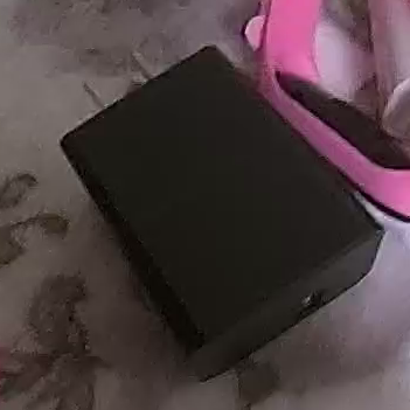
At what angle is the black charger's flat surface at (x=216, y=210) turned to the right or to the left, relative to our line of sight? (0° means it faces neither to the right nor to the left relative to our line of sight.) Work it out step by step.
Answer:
Normal (right, down, forward): x=-0.12, y=-0.44, z=-0.89
Result: To the left by 6°.
